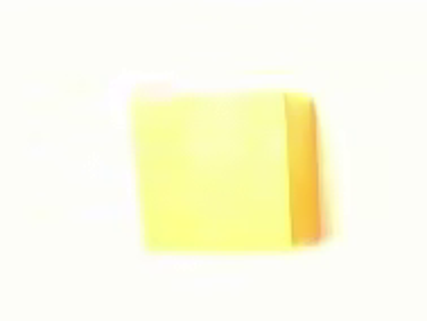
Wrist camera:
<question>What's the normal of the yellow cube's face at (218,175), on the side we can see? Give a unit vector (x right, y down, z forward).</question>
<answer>[-0.29, 0.02, -0.96]</answer>
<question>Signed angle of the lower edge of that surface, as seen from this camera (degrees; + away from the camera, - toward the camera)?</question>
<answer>2</answer>
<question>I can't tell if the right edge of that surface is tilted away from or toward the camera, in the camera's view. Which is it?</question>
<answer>toward the camera</answer>
